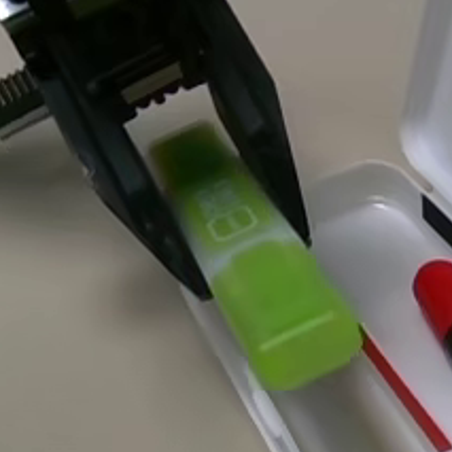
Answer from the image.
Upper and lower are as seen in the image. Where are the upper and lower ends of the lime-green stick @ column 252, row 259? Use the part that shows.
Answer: column 174, row 132 and column 323, row 377
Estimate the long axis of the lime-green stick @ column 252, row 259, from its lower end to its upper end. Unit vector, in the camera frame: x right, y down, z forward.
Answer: (-0.32, -0.54, 0.77)
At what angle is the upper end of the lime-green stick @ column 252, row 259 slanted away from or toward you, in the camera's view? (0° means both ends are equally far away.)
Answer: 50 degrees away
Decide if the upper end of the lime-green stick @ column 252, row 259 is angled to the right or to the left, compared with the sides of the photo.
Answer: Left
